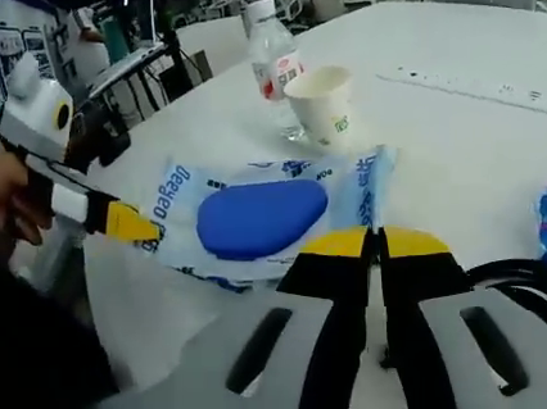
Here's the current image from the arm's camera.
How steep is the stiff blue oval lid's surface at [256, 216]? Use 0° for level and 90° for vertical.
6°
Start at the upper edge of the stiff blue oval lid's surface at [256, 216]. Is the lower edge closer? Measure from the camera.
yes
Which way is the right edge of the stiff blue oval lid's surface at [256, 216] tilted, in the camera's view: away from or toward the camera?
toward the camera
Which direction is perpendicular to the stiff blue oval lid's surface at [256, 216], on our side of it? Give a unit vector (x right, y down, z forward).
x=-0.38, y=-0.69, z=-0.61
